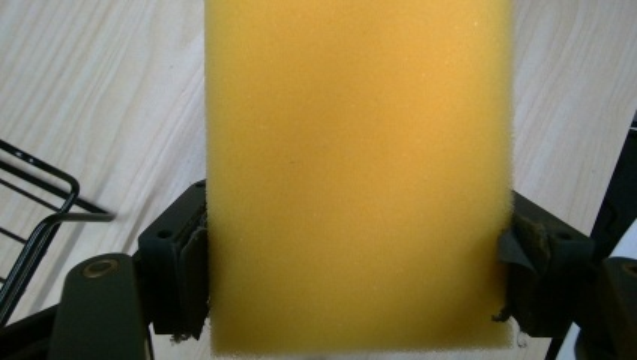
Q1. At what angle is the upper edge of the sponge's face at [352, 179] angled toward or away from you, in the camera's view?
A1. toward by 4 deg

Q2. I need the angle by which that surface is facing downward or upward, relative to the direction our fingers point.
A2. up by 14 deg

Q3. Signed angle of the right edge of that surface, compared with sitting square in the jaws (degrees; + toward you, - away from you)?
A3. -1

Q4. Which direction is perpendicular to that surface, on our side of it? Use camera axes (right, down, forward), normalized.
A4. (0.02, 0.08, -1.00)

